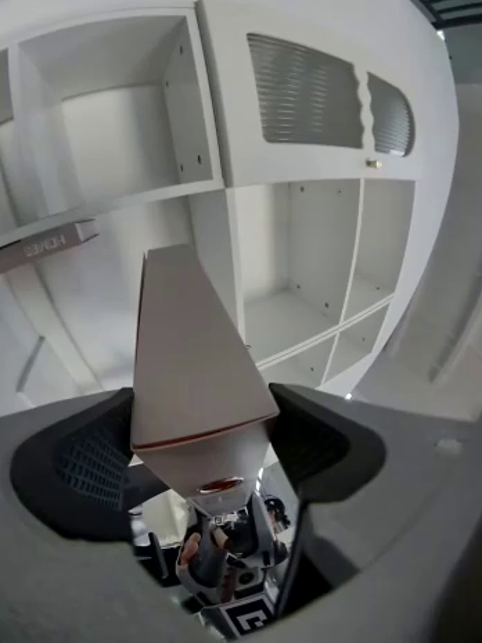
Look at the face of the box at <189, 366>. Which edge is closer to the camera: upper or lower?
lower
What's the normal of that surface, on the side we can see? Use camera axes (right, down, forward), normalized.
[-0.04, -0.77, -0.64]
